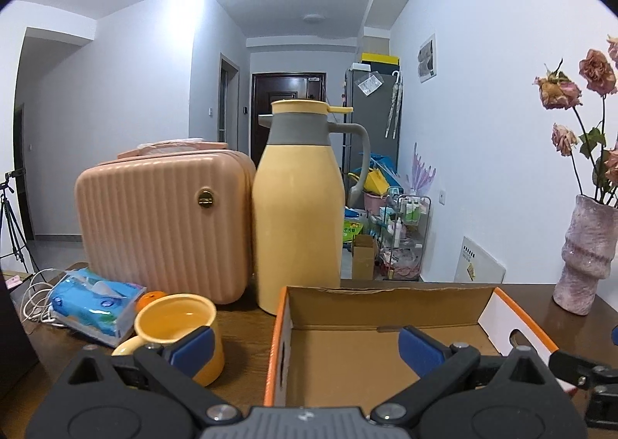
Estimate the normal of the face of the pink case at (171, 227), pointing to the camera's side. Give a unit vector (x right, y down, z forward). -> [0.01, 0.26, -0.96]
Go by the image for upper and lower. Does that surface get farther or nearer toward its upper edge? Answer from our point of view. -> nearer
